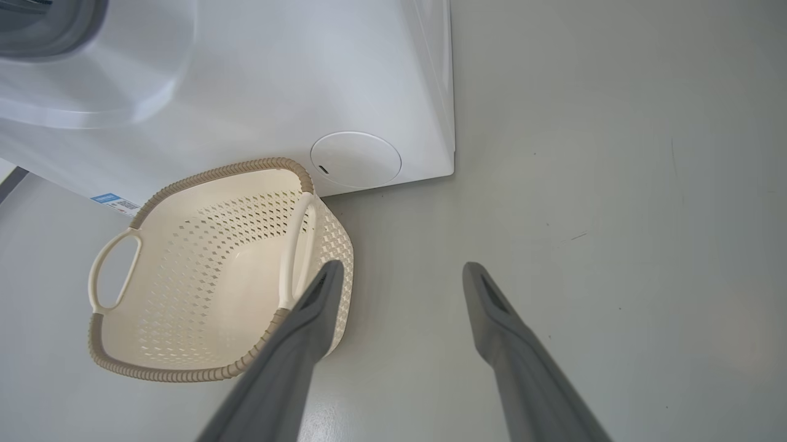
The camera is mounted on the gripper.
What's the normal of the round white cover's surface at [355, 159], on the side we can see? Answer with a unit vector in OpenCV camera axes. [-0.02, 0.90, -0.44]
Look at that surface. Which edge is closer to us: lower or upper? Upper.
